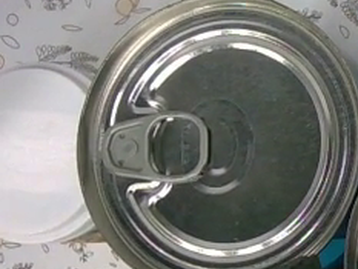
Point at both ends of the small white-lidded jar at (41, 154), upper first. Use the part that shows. (38, 65) and (44, 242)
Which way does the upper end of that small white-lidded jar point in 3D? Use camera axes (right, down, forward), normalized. (-0.02, -0.99, 0.16)
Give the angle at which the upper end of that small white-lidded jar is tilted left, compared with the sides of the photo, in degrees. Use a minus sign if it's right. 2
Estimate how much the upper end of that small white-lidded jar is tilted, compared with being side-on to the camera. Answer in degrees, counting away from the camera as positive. 8
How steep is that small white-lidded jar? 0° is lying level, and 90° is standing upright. 1°
